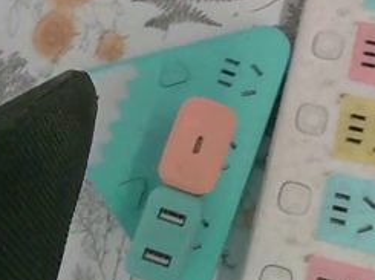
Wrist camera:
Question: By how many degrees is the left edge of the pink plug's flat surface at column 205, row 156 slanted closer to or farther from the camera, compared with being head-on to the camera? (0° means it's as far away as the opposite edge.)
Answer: 5 deg farther

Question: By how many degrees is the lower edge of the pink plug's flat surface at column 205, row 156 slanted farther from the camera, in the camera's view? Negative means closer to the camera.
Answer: -1

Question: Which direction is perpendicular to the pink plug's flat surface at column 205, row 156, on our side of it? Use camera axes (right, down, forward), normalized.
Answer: [-0.11, -0.05, -0.99]

